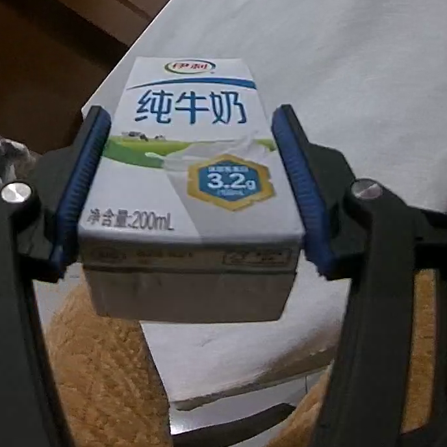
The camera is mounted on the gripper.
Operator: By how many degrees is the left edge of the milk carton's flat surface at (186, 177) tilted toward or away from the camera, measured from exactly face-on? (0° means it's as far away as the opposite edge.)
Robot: 0°.
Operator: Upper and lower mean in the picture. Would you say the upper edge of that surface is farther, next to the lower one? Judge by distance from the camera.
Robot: Yes.
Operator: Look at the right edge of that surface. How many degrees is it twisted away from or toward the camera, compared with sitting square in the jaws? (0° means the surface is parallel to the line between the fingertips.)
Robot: 0°.
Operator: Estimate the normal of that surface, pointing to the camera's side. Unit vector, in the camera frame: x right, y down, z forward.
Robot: x=0.04, y=-0.70, z=-0.71
